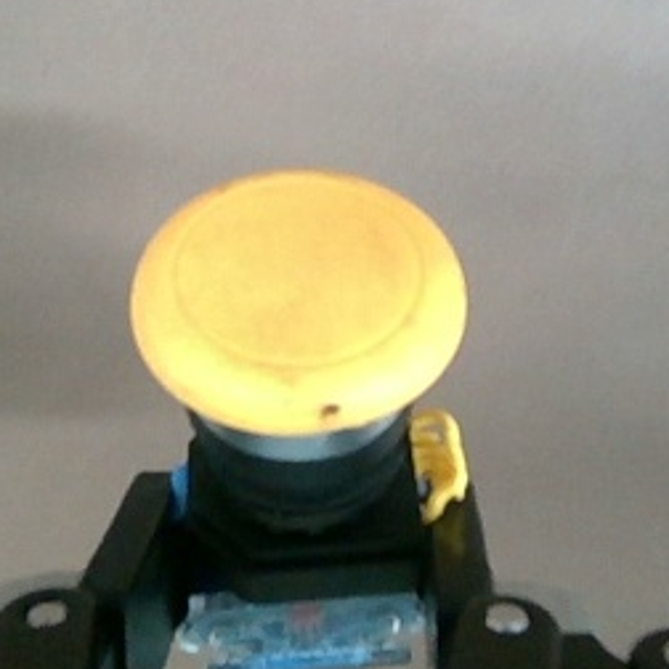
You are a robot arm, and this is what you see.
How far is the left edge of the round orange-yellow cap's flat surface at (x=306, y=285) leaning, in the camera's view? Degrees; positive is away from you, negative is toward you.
1
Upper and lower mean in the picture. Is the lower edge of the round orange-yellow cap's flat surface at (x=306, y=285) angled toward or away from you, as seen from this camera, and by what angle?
toward by 34 degrees
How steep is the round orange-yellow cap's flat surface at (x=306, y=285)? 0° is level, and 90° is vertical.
52 degrees
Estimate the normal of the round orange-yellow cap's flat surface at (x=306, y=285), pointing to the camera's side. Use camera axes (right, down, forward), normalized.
x=0.01, y=-0.53, z=-0.85
